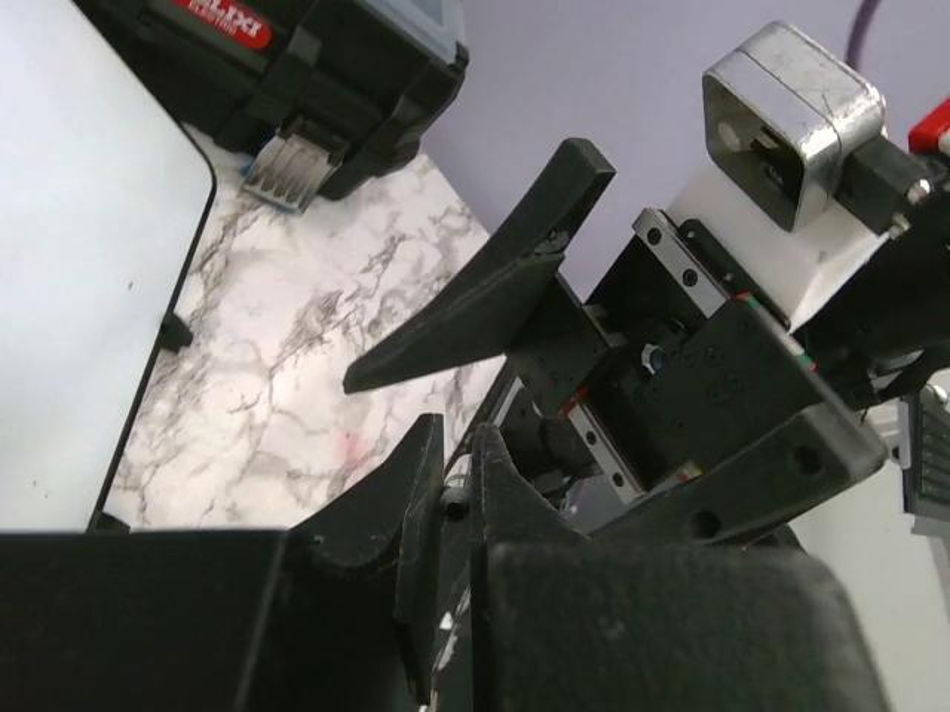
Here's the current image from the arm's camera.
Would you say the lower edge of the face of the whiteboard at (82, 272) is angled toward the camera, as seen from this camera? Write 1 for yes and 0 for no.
1

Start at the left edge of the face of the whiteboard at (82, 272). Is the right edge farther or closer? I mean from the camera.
Farther.

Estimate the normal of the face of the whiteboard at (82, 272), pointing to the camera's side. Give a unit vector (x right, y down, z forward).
(0.96, -0.11, -0.25)

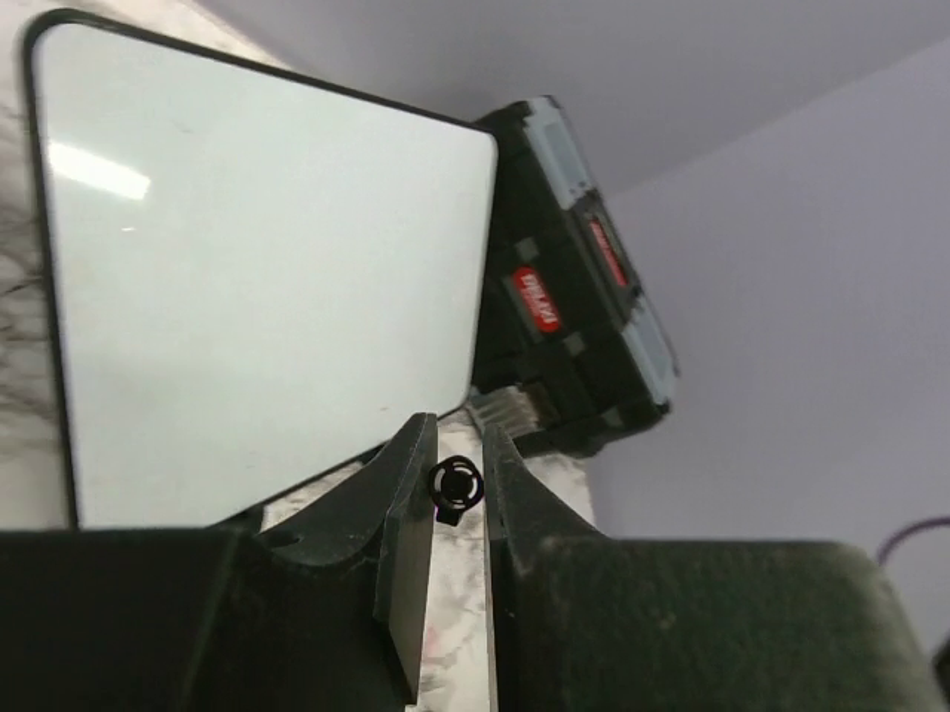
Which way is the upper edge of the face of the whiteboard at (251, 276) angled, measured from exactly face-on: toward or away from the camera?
Toward the camera.

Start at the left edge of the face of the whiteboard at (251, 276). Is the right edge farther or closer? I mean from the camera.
Farther.

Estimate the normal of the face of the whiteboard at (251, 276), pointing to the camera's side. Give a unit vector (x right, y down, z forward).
(0.85, 0.24, -0.46)

